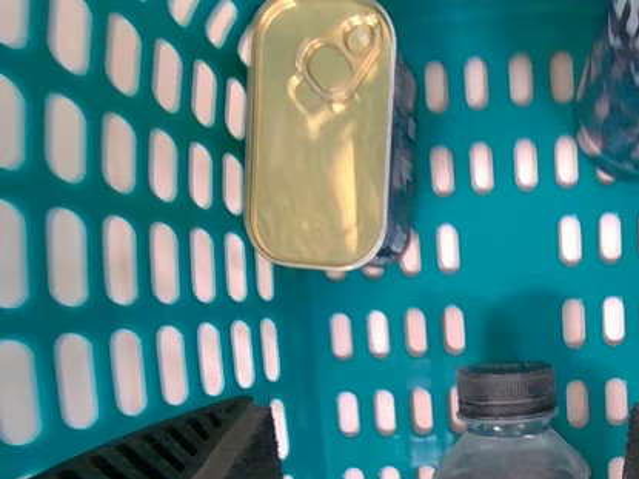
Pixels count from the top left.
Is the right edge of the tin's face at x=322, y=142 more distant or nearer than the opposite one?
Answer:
Nearer
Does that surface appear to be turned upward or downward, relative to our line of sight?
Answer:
Upward
